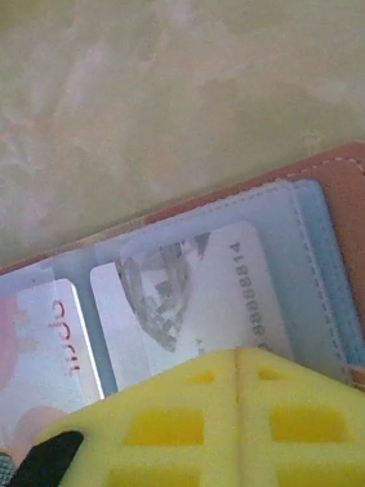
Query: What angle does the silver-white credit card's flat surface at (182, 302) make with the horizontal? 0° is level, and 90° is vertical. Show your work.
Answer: Normal (right, down, forward): (-0.68, 0.11, -0.73)
Up: (-0.66, 0.17, -0.73)
Result: 4 degrees.
